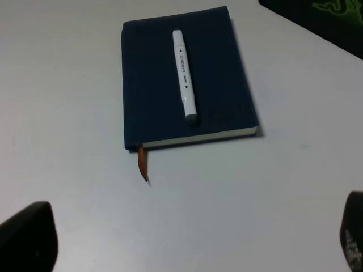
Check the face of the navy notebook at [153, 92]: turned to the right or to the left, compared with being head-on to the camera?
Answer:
Left
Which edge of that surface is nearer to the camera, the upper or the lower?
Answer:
Lower
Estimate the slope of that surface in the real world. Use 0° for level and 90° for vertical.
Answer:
0 degrees
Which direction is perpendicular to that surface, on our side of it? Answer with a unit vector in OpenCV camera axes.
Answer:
(-0.07, -0.54, -0.84)
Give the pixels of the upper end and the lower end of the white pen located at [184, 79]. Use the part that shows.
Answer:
[176, 29] and [192, 125]
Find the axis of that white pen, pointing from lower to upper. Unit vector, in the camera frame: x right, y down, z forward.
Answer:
(-0.11, -0.82, 0.56)
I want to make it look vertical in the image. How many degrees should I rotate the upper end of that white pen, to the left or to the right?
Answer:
Turn it right by 9 degrees
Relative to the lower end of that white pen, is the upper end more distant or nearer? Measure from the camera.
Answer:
More distant
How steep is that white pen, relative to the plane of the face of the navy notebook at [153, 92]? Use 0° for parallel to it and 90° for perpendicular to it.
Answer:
1 degree
